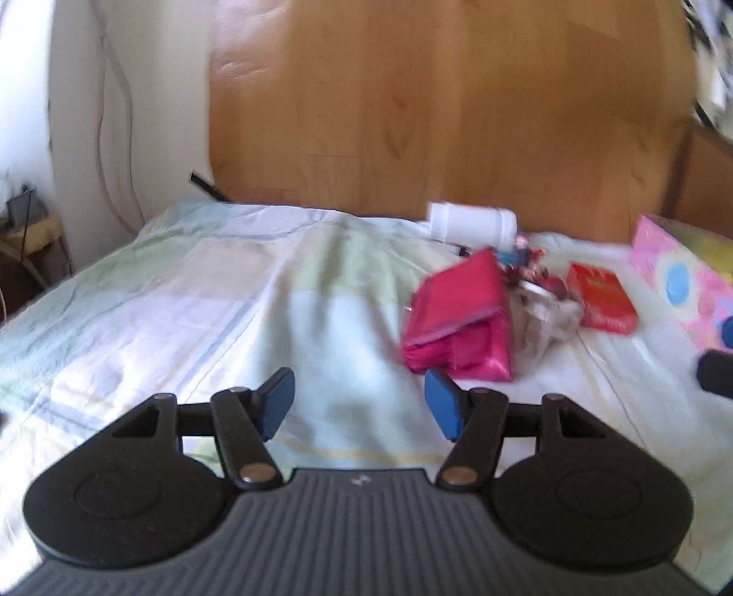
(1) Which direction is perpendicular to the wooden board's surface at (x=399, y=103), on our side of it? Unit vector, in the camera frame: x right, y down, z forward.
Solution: x=-0.15, y=0.51, z=-0.85
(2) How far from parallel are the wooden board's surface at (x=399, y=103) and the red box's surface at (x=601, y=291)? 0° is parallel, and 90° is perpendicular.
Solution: 88°.
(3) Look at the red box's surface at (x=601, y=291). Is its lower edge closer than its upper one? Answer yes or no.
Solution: Yes.
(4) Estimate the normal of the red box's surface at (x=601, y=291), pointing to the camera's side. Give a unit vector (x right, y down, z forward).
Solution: x=0.02, y=-0.84, z=-0.55
